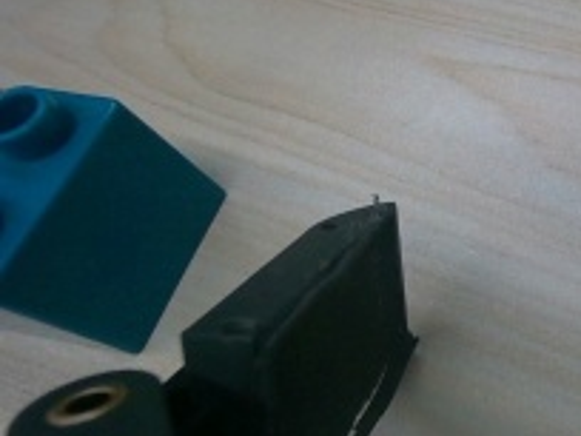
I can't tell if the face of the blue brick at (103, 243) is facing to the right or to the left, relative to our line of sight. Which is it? Right
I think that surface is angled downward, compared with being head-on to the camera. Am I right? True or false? True
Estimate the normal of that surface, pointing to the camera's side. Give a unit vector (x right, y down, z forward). (0.84, 0.17, -0.52)
